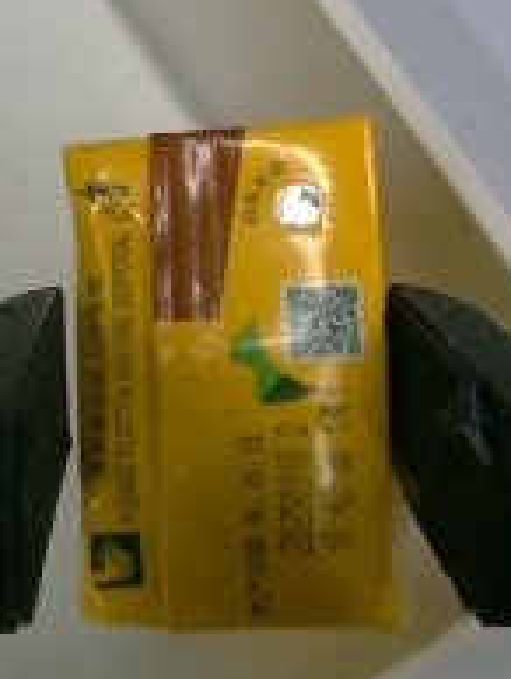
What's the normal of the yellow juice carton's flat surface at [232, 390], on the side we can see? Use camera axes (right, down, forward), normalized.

x=0.02, y=-0.05, z=-1.00

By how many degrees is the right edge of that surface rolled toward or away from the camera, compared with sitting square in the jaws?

5 degrees toward the camera

